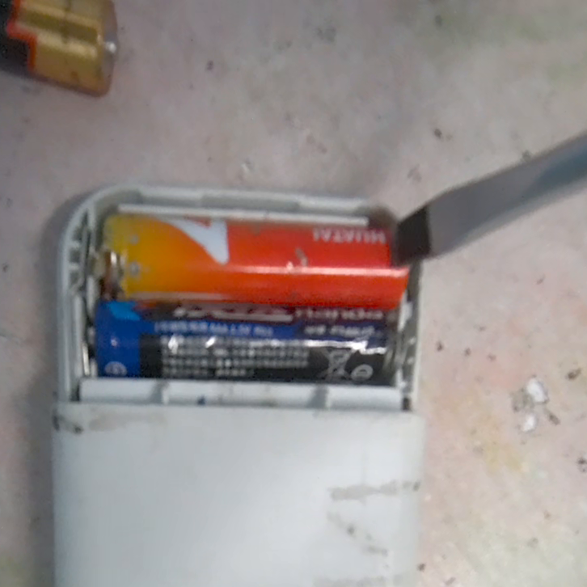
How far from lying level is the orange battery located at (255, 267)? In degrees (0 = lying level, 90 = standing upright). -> 2 degrees
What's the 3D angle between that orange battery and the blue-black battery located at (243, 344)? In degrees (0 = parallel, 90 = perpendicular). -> 1 degree
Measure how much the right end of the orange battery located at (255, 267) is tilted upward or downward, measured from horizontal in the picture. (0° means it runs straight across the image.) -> down by 1 degree
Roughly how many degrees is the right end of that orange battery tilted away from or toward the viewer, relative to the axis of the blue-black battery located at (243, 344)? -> toward by 1 degree
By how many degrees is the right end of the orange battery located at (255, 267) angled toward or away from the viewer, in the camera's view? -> away by 8 degrees
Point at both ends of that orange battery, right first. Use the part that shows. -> (409, 271) and (103, 263)
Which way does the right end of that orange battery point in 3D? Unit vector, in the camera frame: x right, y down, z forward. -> (0.98, 0.04, 0.20)
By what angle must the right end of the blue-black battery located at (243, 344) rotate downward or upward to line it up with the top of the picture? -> turn it up by 1 degree
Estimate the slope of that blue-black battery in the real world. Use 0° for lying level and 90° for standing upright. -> 3 degrees
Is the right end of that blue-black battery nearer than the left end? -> no
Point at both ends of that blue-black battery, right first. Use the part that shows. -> (397, 347) and (91, 341)
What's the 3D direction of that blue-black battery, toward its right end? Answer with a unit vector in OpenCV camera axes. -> (0.97, 0.05, 0.22)
